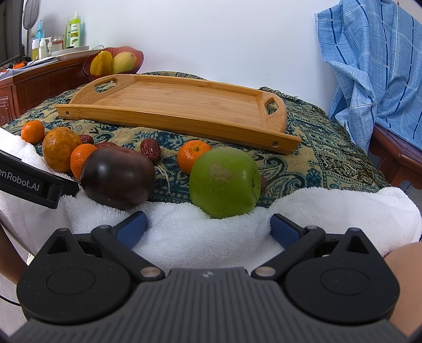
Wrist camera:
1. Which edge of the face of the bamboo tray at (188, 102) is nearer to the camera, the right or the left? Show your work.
Normal (right, down, forward): x=0.12, y=-0.81, z=-0.58
Result: left
